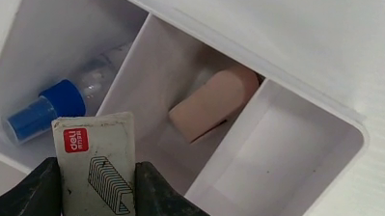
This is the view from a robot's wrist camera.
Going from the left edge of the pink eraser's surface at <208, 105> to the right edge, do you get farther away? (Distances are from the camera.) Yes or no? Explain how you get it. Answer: Normal (right, down, forward): x=-0.48, y=0.30, z=-0.82
Result: no
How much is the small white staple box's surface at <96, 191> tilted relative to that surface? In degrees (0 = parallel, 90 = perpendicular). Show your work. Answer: Normal (right, down, forward): x=0.17, y=0.02, z=-0.98
Other normal: x=-0.48, y=0.30, z=-0.82
Result: 43°
